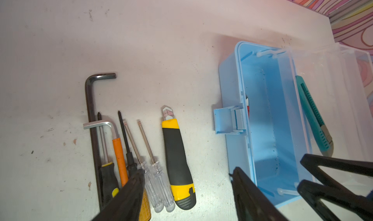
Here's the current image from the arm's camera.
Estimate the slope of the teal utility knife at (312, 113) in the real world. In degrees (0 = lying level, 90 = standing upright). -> 0°
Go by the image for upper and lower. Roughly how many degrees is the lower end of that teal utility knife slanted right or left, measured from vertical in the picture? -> right by 23°
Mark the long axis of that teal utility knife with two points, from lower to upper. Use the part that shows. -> (330, 156) and (296, 75)
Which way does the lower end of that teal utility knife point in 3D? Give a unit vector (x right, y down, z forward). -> (0.36, 0.93, -0.01)
